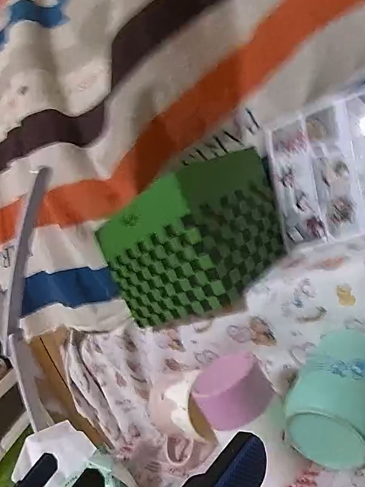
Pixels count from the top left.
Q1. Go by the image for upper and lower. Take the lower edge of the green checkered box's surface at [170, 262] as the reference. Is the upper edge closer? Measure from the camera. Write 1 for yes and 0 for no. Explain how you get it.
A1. Normal (right, down, forward): x=-0.64, y=0.38, z=-0.66
Result: 1

